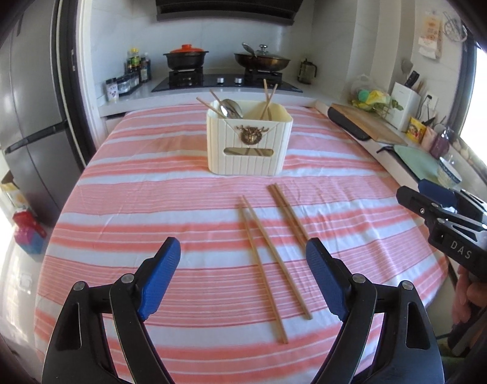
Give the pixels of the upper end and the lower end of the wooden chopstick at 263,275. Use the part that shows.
240,205 and 287,343
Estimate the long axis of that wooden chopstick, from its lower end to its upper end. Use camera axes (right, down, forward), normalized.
x=-0.25, y=-0.68, z=0.69
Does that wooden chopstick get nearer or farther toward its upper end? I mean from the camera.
farther
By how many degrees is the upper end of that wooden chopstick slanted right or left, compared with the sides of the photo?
left by 19 degrees
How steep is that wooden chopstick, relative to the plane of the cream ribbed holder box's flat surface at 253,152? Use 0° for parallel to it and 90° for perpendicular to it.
78 degrees
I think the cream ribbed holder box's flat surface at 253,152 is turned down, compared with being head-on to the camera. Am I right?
yep
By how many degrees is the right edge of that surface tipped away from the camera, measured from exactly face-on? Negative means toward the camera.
6
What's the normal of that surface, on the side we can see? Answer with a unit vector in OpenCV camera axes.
x=0.05, y=0.69, z=-0.72
